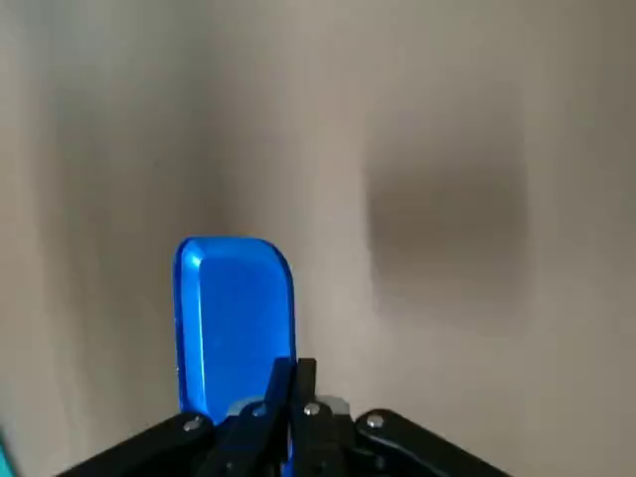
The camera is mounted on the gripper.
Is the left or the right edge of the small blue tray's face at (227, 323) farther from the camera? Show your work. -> Normal (right, down, forward): x=-0.12, y=0.04, z=-0.99
Result: left
